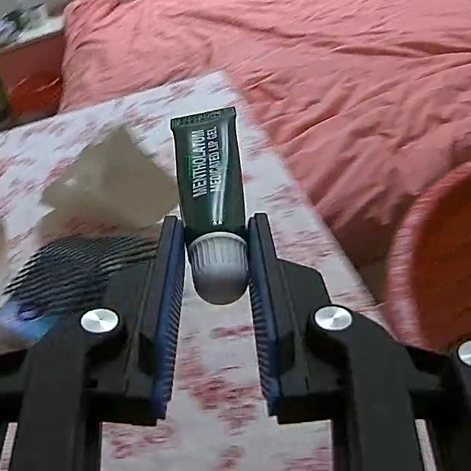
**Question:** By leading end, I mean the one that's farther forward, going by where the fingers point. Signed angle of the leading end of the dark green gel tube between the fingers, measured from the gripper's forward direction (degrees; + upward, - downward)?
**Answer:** 36

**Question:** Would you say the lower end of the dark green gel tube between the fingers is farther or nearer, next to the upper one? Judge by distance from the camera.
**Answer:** Nearer.

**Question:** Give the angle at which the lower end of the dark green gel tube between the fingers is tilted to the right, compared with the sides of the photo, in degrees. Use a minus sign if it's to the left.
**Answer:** 7

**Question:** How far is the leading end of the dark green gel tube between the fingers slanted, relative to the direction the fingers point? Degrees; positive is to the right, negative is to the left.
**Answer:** -8

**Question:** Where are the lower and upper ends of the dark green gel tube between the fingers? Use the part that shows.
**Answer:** x=226, y=304 and x=201, y=110

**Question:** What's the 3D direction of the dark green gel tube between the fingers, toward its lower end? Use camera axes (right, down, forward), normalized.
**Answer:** (0.13, 0.90, -0.41)

